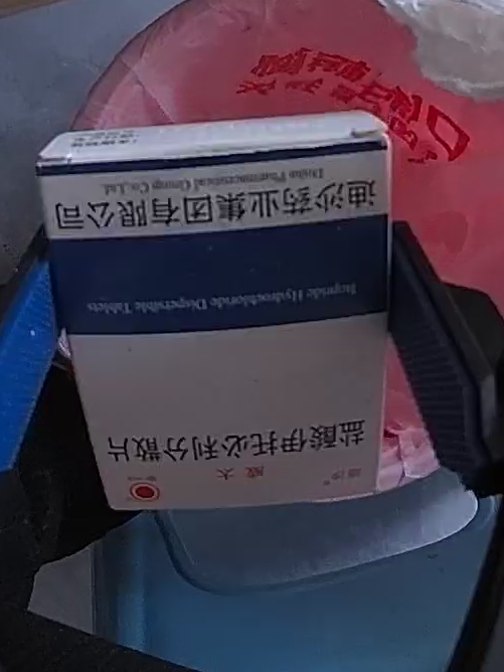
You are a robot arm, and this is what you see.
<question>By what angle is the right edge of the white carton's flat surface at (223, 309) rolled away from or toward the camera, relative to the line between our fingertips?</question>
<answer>2 deg away from the camera</answer>
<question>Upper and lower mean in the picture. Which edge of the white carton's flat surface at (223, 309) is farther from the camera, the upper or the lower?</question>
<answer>the lower edge</answer>
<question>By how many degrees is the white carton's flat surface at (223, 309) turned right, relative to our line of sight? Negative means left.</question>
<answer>3</answer>
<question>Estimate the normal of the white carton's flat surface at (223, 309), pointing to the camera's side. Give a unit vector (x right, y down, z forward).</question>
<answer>[0.08, 0.52, -0.85]</answer>
